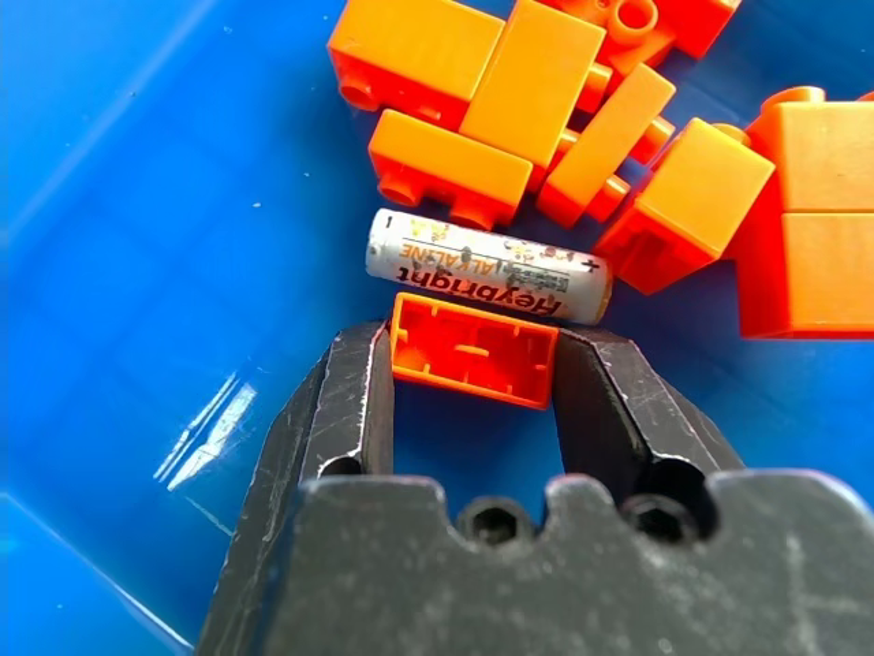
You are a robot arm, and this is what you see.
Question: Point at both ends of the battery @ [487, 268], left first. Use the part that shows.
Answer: [368, 240] and [609, 296]

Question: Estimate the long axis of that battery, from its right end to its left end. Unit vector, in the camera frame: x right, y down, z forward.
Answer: (-0.97, -0.23, 0.03)

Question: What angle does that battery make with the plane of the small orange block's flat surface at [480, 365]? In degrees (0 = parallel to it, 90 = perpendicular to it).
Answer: 2 degrees.

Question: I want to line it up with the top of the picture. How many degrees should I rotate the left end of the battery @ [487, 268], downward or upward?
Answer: Turn it 13 degrees downward.

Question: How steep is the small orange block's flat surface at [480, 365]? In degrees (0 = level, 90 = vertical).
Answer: 6 degrees.

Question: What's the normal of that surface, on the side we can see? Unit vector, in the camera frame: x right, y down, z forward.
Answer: (0.01, -0.03, -1.00)

